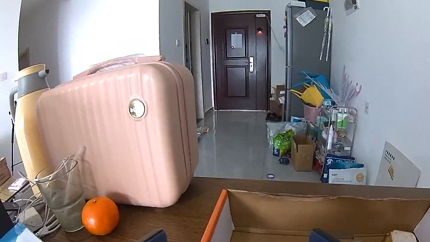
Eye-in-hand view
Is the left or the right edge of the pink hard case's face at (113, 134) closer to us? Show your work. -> Normal (right, down, forward): [-0.17, 0.27, -0.95]
Result: Right
